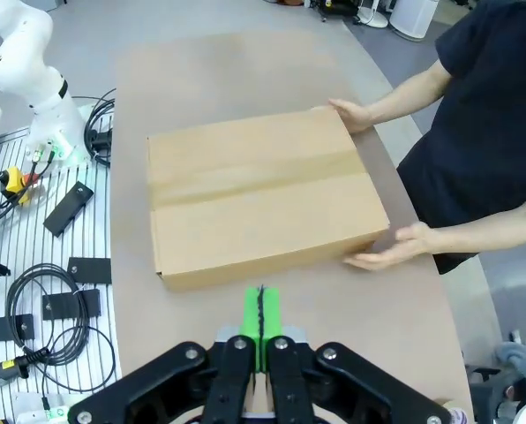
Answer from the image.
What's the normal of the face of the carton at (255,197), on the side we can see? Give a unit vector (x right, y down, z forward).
[0.08, -0.47, -0.88]
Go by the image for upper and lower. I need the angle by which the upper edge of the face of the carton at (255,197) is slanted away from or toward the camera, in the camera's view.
30° away
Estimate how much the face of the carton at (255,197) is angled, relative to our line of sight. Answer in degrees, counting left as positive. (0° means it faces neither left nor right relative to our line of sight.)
-4
